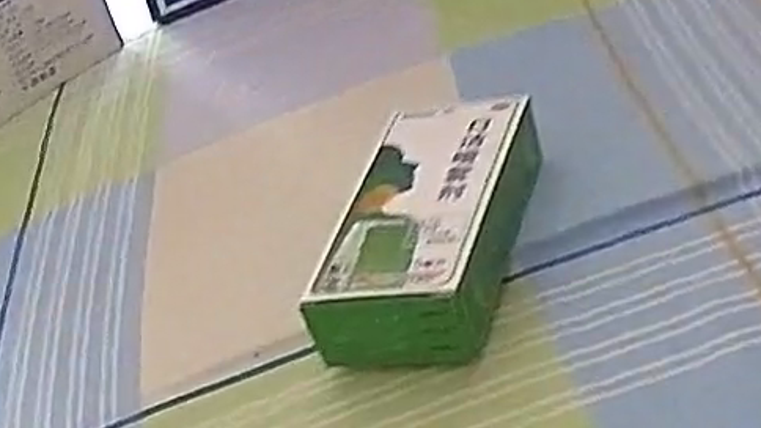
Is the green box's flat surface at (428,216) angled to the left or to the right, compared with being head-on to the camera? left
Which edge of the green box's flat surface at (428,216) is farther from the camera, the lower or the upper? upper
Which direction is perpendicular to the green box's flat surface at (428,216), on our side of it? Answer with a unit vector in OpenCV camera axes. x=-0.28, y=-0.79, z=-0.54
